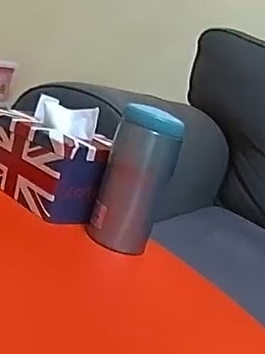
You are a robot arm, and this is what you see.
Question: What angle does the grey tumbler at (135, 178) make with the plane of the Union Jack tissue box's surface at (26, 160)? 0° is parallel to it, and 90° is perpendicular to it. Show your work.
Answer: Ends: upper (156, 108); lower (112, 249)
Axis, lower to upper (right, down, forward): x=0.31, y=-0.93, z=-0.22
Other normal: x=-0.69, y=-0.06, z=-0.72
Result: 0°

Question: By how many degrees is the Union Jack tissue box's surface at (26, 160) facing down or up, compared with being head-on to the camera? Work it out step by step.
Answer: Normal (right, down, forward): x=-0.69, y=-0.06, z=-0.72
Result: up by 3°

